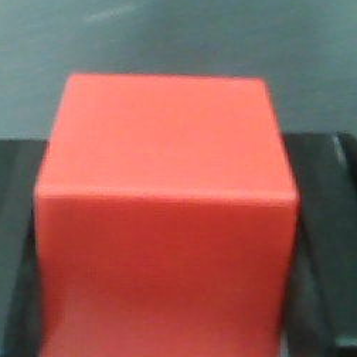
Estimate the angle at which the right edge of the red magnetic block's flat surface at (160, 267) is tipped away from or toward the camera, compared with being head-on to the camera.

toward by 2°

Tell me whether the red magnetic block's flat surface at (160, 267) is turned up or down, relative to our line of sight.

down

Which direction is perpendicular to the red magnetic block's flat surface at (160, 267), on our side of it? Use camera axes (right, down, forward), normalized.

x=0.00, y=0.64, z=-0.77

